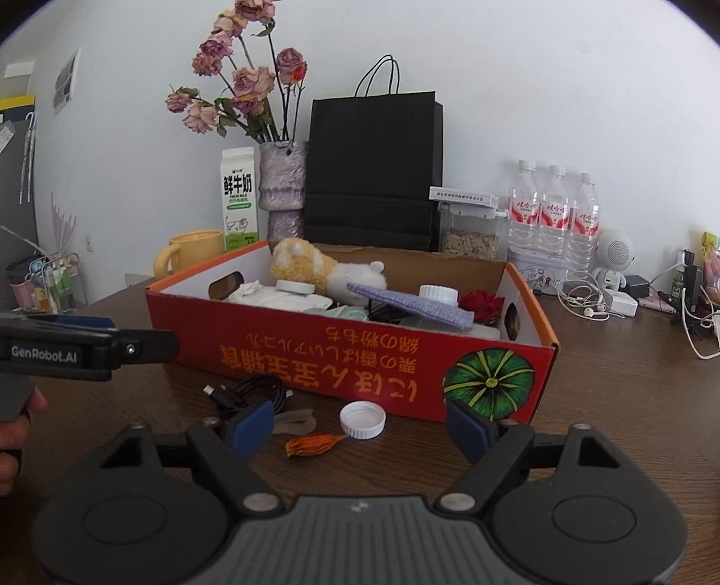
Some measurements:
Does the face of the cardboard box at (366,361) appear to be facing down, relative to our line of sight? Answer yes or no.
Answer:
yes
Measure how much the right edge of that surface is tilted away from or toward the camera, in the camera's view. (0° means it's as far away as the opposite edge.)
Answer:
toward the camera by 18°
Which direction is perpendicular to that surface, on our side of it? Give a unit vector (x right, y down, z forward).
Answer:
(-0.27, 0.35, -0.90)
